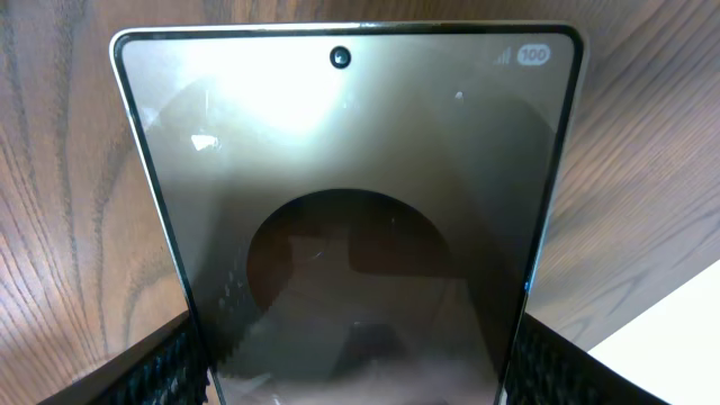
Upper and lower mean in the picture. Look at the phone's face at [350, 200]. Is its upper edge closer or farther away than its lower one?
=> Closer
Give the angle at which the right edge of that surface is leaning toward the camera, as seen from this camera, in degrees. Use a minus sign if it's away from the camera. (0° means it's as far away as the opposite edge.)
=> 3
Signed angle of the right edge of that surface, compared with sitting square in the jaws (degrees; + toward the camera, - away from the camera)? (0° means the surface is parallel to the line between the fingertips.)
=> 0
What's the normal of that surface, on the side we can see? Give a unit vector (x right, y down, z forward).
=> [-0.02, 0.42, -0.91]
